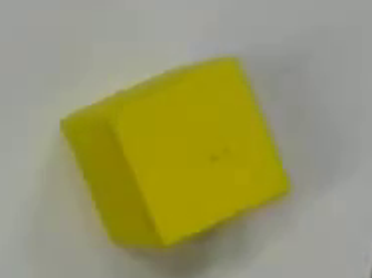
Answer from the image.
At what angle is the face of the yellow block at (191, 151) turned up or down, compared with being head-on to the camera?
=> up by 3 degrees
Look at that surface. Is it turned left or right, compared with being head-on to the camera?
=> right
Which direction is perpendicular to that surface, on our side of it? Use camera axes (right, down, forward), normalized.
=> x=0.34, y=-0.06, z=-0.94
